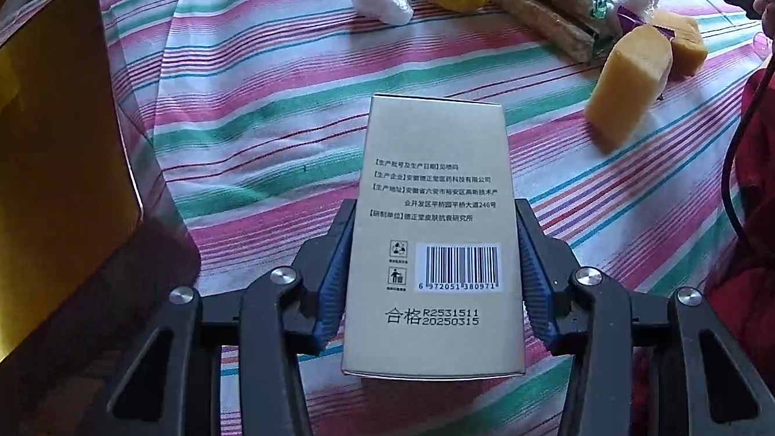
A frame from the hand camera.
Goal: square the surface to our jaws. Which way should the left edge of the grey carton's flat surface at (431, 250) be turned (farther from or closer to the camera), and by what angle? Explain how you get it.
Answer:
Normal (right, down, forward): x=-0.02, y=-0.36, z=-0.93
Line between the fingertips: x=0.99, y=0.02, z=-0.11
Result: Turn it farther from the camera by 4 deg.
